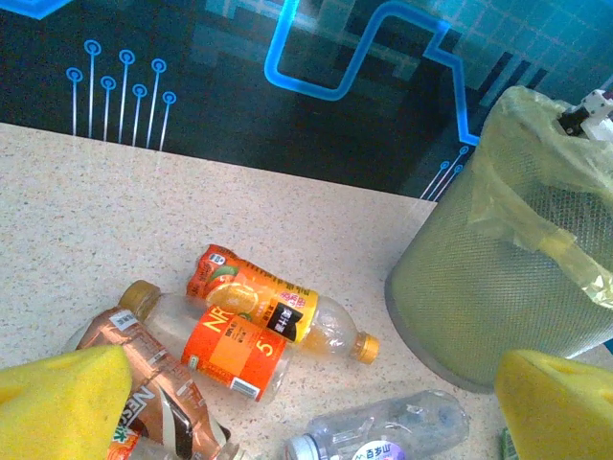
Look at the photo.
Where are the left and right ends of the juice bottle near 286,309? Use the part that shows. 196,265 and 377,354
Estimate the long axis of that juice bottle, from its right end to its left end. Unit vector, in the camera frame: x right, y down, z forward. (-0.88, -0.46, -0.13)
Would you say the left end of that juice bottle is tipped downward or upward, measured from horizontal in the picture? Upward
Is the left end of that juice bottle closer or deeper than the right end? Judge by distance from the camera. Closer
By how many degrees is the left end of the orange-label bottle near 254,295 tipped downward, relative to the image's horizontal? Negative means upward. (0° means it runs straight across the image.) -26
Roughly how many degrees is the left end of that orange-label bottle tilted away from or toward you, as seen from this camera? 4 degrees toward me
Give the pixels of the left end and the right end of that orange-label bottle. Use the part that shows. 196,266 and 312,323
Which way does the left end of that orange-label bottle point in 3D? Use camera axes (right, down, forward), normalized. (-0.88, -0.46, -0.12)
